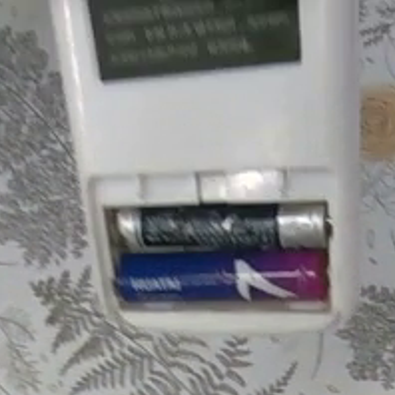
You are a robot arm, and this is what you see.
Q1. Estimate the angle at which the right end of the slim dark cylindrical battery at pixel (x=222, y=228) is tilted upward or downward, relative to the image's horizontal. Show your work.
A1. Ends: right (x=328, y=223); left (x=116, y=232)
Result: 2 degrees upward.

